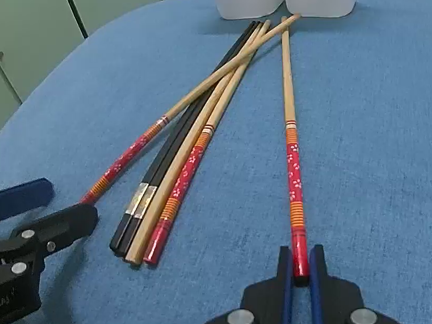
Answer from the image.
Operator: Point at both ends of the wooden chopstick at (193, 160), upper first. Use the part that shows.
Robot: (247, 60) and (148, 263)
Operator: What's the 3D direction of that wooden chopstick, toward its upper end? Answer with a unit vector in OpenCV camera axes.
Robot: x=0.33, y=-0.75, z=0.58
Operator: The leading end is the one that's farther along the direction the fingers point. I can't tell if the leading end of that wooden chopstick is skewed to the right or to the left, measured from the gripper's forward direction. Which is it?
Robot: right
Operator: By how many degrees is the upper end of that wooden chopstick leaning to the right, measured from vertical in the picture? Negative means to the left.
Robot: 26
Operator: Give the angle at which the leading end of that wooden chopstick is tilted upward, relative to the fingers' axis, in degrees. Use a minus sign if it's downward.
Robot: 37
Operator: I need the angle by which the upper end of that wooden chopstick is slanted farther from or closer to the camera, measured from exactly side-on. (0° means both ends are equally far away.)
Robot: 39° farther
